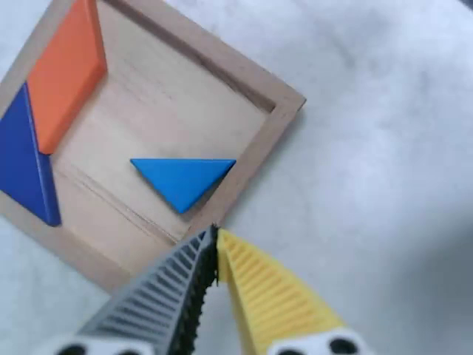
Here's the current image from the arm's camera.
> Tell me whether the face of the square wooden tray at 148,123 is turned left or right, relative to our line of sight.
Left.
